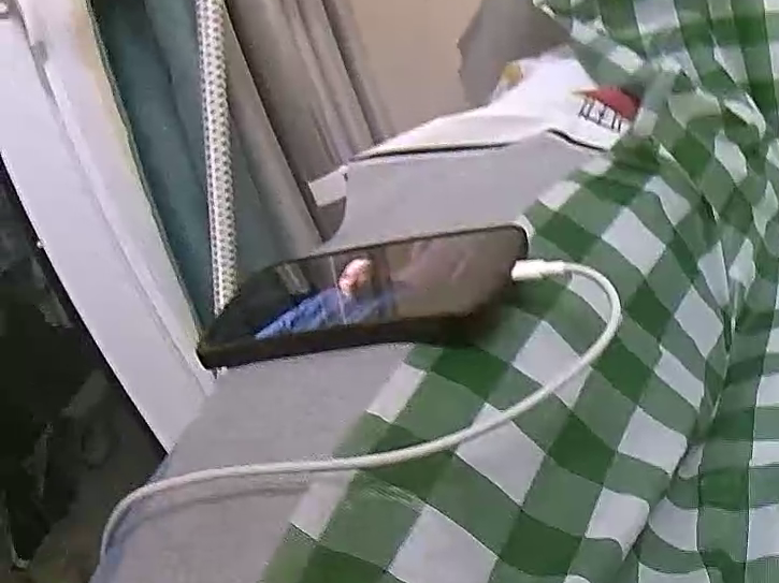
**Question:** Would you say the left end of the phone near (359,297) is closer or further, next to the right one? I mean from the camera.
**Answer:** Further.

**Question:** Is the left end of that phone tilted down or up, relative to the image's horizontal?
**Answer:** Down.

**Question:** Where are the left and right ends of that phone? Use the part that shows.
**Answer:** (195,331) and (528,274)

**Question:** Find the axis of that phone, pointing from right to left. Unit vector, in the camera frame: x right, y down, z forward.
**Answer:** [-0.90, 0.10, 0.43]

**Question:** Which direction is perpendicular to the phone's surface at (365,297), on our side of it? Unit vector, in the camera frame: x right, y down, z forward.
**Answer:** [-0.32, -0.83, -0.45]

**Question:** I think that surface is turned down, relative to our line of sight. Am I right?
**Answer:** No.

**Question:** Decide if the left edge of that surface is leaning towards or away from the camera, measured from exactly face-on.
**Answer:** Away from the camera.

